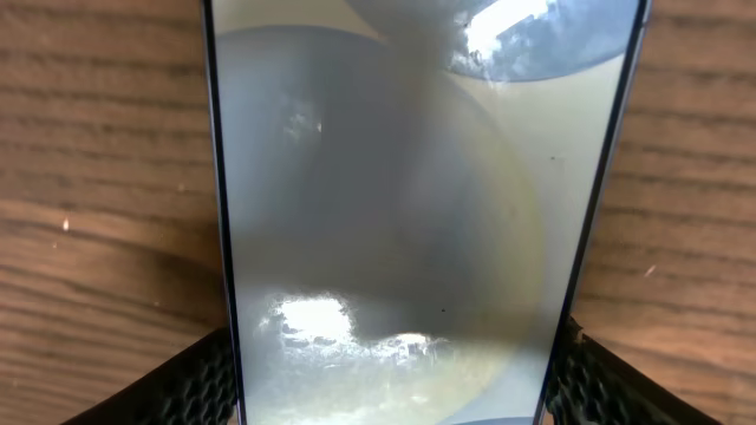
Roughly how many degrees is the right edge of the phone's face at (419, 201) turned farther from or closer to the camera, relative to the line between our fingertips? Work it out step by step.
Normal (right, down, forward): (0.00, 0.28, -0.96)
Line between the fingertips: (1.00, 0.01, 0.00)
Result: 0°
